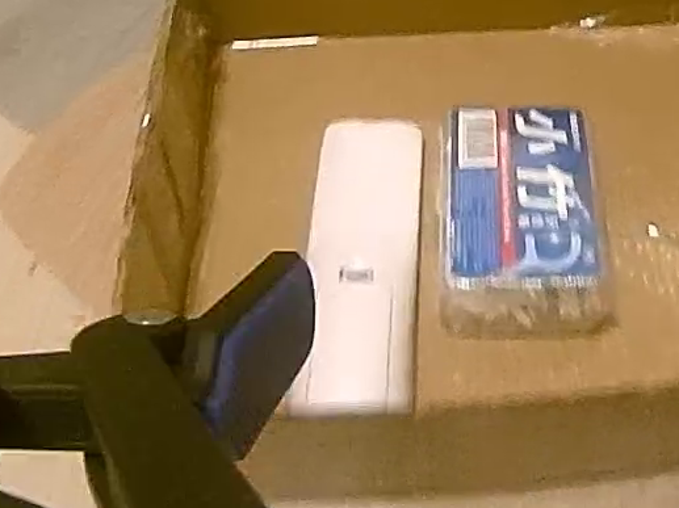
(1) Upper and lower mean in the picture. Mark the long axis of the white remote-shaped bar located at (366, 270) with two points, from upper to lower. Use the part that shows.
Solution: (375, 117) and (360, 422)
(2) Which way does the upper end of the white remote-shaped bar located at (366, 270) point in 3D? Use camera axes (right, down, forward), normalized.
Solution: (0.06, -0.77, 0.64)
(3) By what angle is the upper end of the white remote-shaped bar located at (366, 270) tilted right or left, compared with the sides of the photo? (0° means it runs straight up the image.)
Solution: right by 3 degrees
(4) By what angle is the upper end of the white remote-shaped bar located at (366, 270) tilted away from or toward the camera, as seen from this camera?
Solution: away from the camera by 40 degrees
